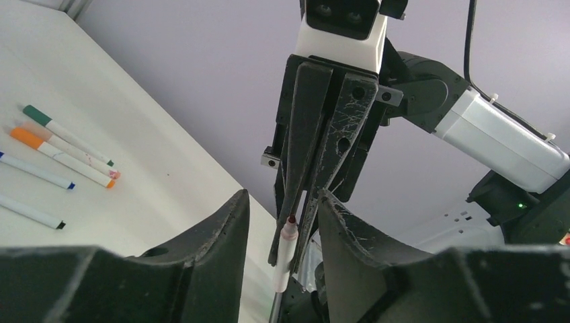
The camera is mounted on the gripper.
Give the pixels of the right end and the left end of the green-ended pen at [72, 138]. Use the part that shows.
[112, 165] and [24, 107]
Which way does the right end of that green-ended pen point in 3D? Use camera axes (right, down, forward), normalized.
(0.71, 0.61, 0.36)
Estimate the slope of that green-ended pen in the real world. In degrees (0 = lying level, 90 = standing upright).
1 degree
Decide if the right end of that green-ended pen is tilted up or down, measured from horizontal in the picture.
down
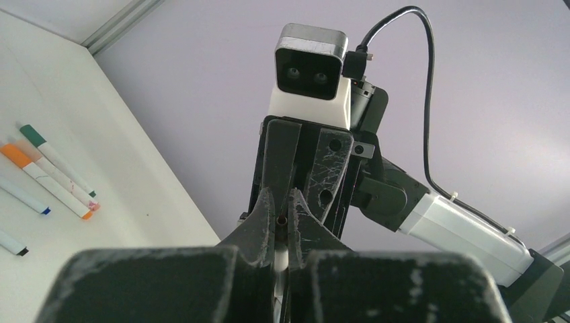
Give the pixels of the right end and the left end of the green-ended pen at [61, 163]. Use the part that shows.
[94, 196] and [22, 126]
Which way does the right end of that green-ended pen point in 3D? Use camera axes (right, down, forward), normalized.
(0.60, 0.76, 0.25)
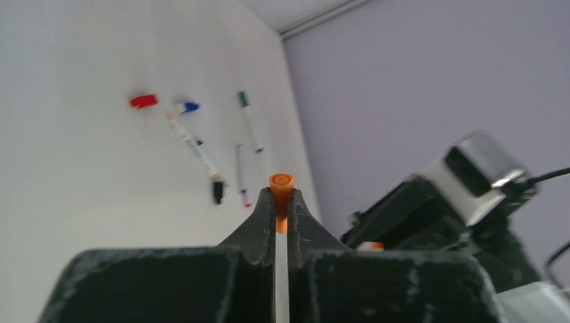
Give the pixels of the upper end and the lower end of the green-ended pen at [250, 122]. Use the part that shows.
[240, 91] and [259, 152]
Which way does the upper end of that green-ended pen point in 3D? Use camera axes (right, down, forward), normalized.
(-0.28, -0.95, -0.13)
